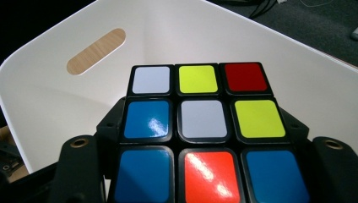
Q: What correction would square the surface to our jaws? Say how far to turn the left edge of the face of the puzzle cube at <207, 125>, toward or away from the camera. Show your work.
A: Normal (right, down, forward): x=0.01, y=-0.61, z=-0.79
Line between the fingertips: x=1.00, y=0.01, z=0.01
Result: 0 degrees
